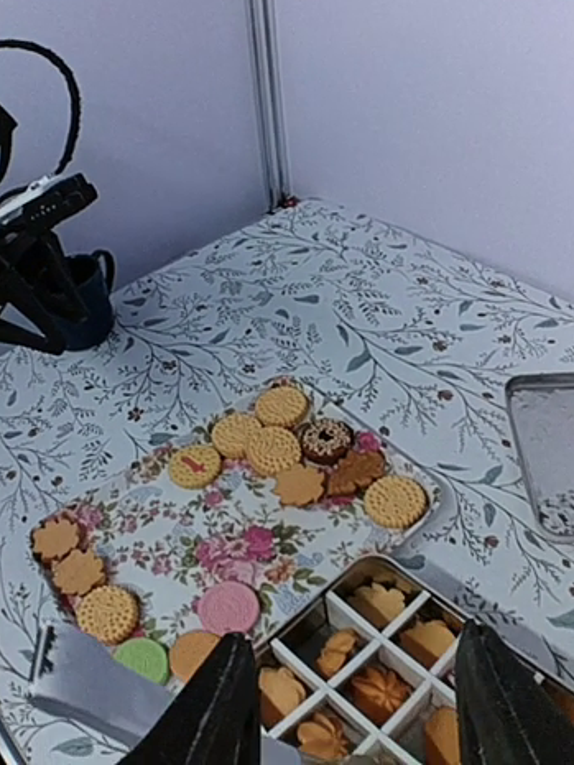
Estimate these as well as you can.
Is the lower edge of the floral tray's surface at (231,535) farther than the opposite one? nope
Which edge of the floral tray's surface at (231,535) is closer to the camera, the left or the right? the right edge
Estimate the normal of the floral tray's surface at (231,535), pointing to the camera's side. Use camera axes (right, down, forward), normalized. x=-0.11, y=-0.73, z=-0.67
